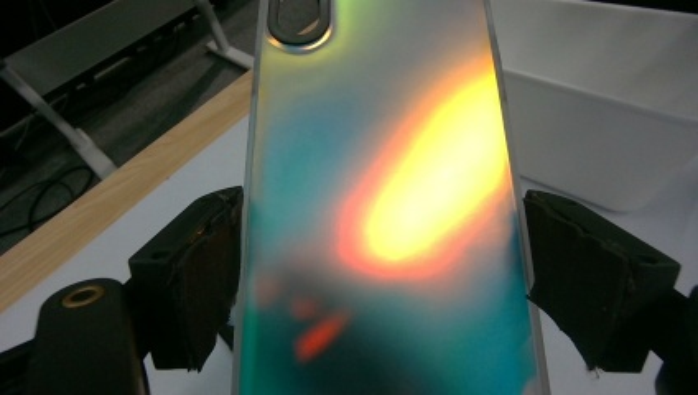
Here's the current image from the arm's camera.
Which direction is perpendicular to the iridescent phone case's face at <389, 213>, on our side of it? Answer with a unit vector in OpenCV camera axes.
(0.01, -0.23, -0.97)
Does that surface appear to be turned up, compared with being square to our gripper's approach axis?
Yep
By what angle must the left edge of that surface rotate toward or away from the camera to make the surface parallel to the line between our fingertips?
Turn it away from the camera by 1 degree
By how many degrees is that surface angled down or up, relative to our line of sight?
Up by 11 degrees
